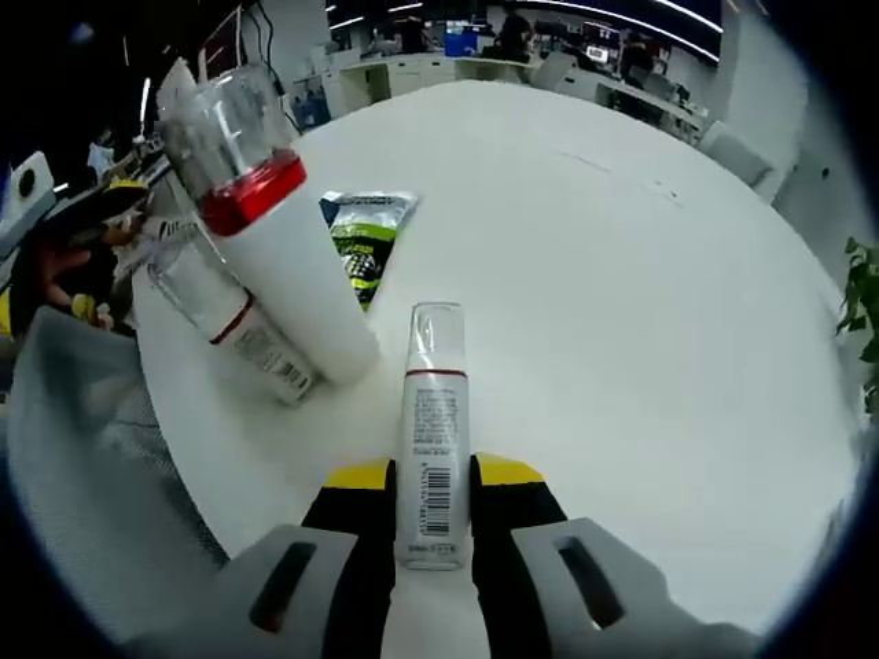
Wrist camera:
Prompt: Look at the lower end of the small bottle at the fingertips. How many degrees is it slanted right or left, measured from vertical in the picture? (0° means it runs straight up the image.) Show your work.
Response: Ends: lower <430, 568>; upper <437, 303>
Result: 1 degree left

